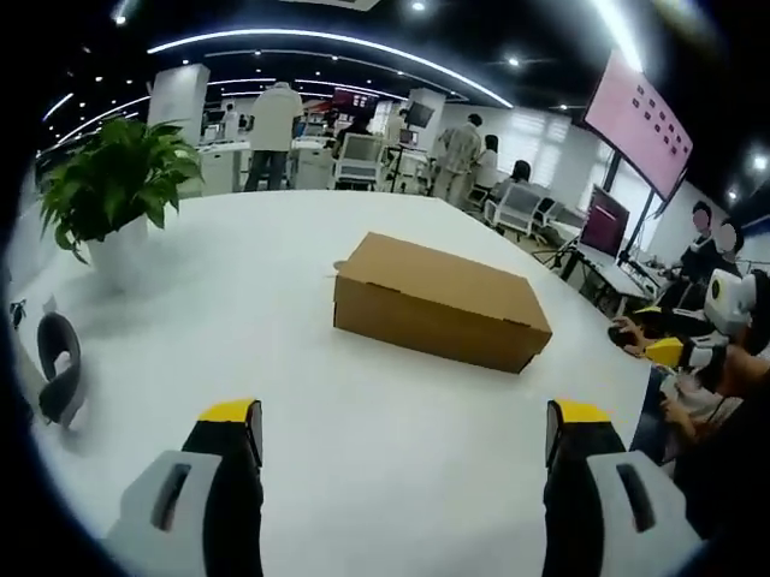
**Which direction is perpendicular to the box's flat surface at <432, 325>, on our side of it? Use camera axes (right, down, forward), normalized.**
x=-0.21, y=0.56, z=-0.80

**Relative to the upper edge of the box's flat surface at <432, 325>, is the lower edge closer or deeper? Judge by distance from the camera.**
deeper

